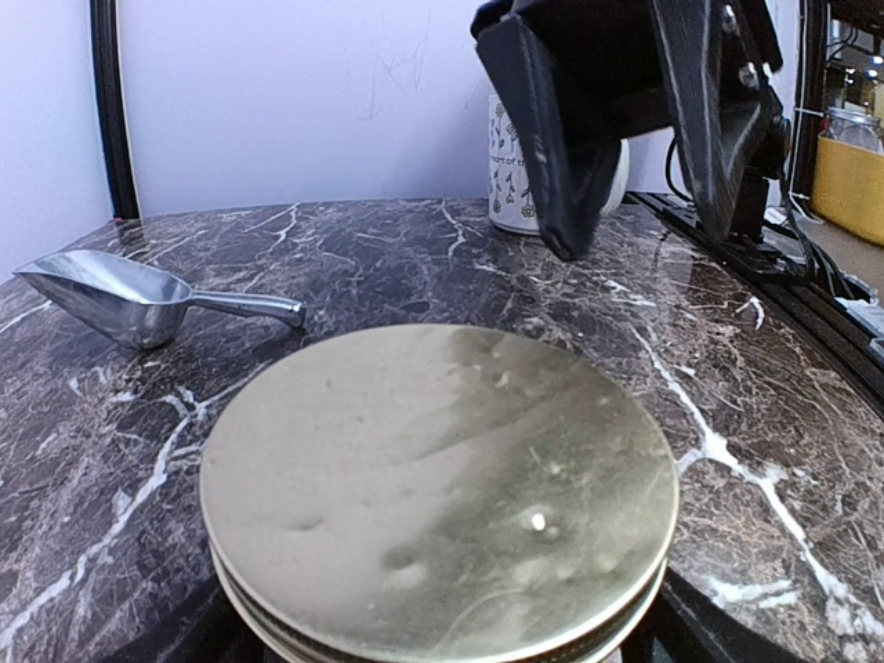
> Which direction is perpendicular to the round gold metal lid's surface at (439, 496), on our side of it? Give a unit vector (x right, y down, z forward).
(0.02, -0.85, -0.52)
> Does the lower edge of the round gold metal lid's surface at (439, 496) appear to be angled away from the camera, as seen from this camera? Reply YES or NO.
NO
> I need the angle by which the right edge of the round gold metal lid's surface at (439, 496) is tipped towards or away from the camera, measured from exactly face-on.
2 degrees away.
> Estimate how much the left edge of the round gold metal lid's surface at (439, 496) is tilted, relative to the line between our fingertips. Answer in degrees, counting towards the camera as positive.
2
